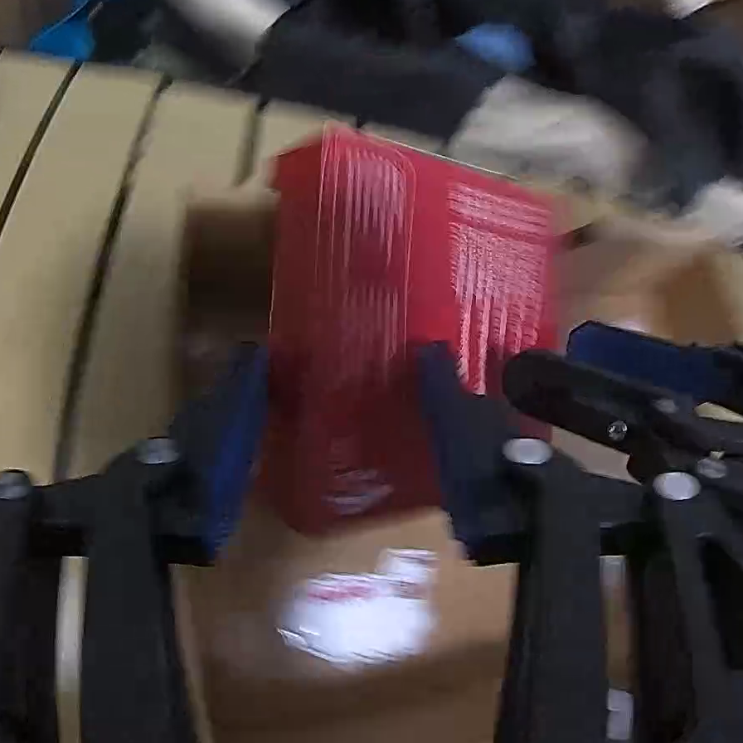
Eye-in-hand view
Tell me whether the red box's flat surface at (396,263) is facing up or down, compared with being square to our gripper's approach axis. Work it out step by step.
Normal (right, down, forward): (0.57, 0.03, -0.82)
Fingers: (-0.07, -0.52, 0.85)
Result: Up
